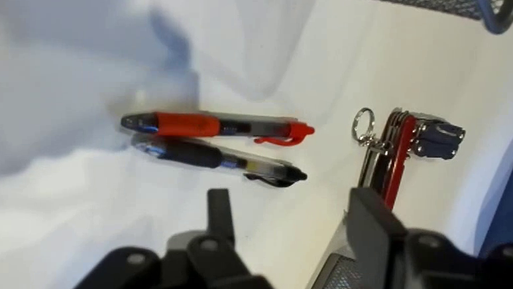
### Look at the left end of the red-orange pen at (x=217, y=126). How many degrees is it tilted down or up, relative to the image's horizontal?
4° up

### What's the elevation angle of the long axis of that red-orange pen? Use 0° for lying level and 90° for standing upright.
0°

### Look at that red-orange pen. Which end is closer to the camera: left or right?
left

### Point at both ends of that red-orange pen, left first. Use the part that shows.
(x=120, y=120) and (x=314, y=133)

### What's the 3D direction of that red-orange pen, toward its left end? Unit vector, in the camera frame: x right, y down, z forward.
[-0.66, -0.02, -0.76]

